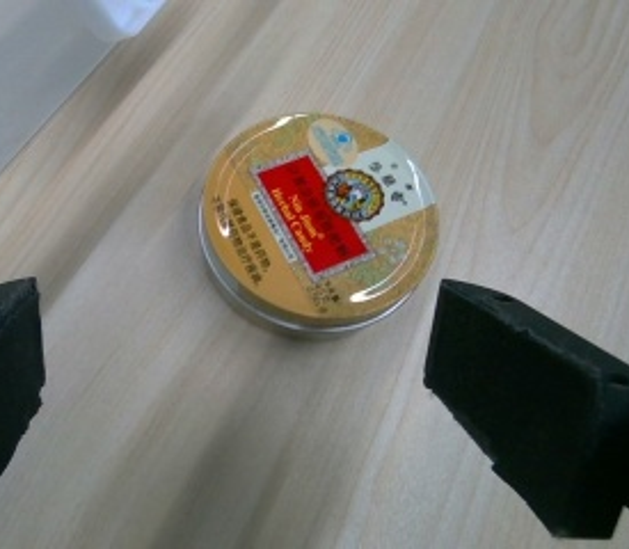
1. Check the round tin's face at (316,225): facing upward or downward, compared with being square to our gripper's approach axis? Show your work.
Normal (right, down, forward): (0.24, -0.39, -0.89)
Fingers: (-0.23, -0.30, 0.93)
Result: upward
